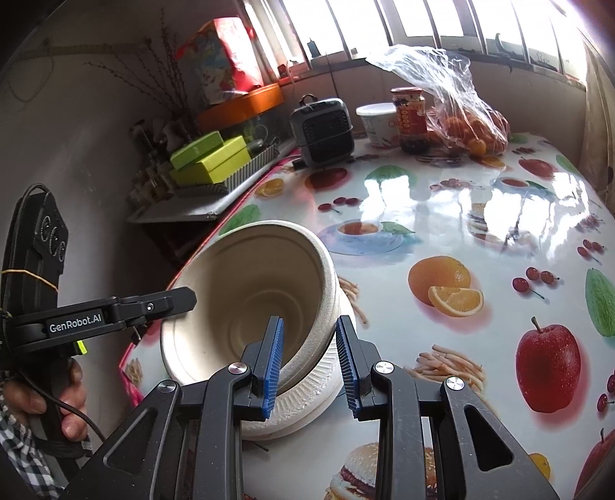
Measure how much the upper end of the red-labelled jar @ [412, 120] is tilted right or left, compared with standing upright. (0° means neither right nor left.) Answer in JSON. {"direction": "right", "degrees": 2}
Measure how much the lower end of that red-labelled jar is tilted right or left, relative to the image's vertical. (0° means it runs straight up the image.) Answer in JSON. {"direction": "right", "degrees": 8}
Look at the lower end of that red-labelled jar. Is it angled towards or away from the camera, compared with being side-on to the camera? Away.
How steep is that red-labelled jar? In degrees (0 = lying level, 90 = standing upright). 88°.
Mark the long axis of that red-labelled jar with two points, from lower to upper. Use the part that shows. [415, 154] and [406, 87]
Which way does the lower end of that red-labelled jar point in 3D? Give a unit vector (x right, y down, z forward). (0.28, 0.72, 0.63)
